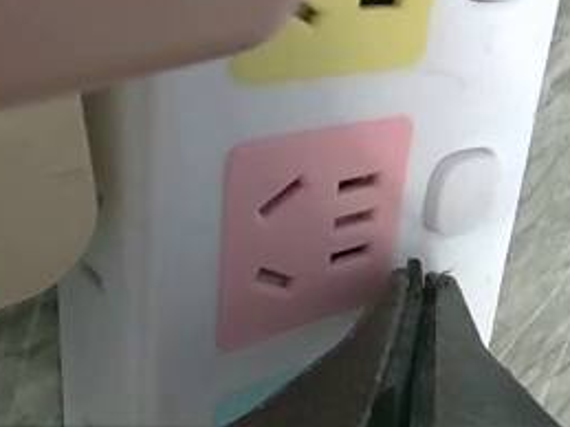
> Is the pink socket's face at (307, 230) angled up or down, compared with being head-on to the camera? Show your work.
Normal (right, down, forward): x=0.55, y=0.41, z=-0.73
Result: down
